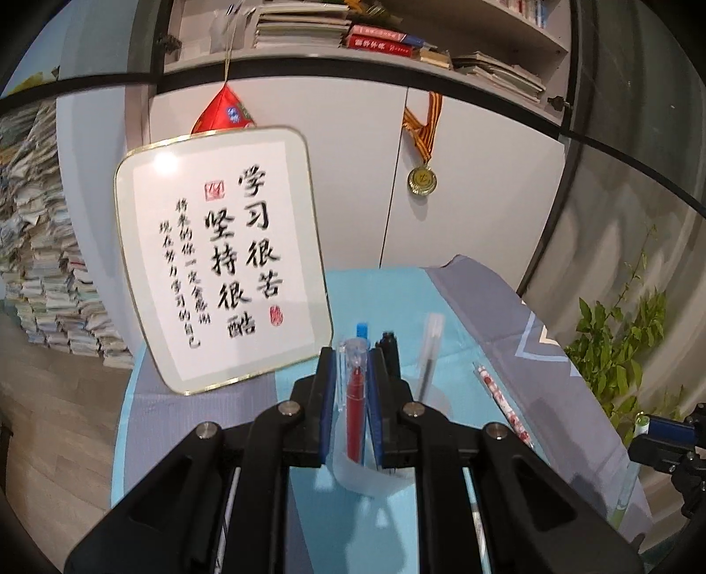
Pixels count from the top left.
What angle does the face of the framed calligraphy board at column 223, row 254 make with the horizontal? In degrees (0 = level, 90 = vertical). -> 64 degrees
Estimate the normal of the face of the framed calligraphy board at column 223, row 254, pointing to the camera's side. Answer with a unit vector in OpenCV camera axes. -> [0.48, 0.17, -0.86]
